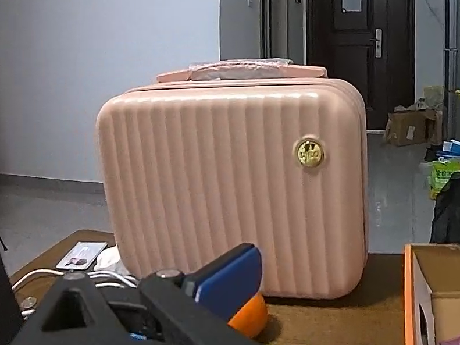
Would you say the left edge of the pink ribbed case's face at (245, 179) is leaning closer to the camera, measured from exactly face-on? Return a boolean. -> false
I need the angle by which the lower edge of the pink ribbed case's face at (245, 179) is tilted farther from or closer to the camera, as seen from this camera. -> farther by 19°
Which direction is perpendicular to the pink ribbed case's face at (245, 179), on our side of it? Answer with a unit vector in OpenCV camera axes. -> (-0.34, 0.29, -0.90)
